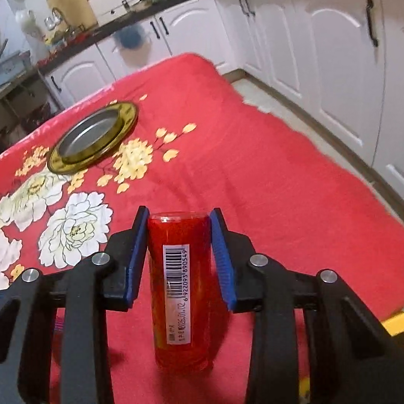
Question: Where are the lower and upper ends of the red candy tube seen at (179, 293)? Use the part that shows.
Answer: (181, 371) and (178, 212)

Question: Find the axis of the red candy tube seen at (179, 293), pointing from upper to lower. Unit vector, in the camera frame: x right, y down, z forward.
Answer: [0.02, 1.00, 0.04]

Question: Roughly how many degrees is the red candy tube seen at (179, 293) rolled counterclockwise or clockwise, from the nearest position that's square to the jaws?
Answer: 1 deg counterclockwise

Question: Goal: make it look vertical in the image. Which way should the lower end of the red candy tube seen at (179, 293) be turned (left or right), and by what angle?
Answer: Turn it 1 deg left

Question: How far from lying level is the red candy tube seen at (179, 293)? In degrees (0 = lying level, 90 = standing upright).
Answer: 38 deg

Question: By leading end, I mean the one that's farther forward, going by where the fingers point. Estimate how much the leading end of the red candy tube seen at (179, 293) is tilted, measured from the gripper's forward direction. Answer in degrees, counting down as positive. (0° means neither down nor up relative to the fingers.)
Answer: -66

